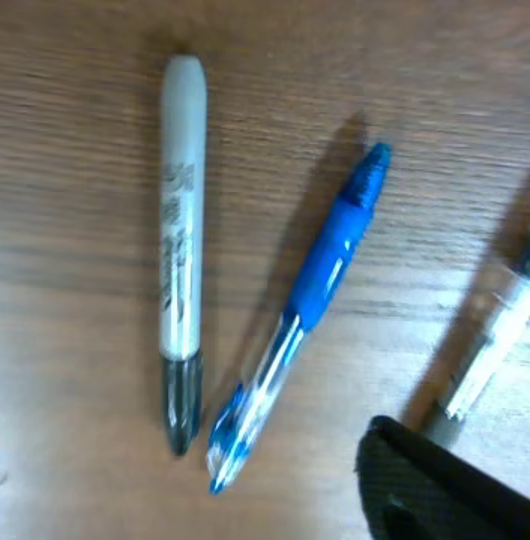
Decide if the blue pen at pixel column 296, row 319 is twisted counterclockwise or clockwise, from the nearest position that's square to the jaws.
Clockwise
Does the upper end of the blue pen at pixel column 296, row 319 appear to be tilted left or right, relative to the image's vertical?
Right
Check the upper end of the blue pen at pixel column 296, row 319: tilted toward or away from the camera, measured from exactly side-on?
Toward
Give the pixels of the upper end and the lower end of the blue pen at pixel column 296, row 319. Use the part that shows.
column 387, row 146 and column 207, row 489
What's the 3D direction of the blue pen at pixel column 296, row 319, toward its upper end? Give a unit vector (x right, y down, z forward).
x=0.35, y=-0.80, z=-0.49
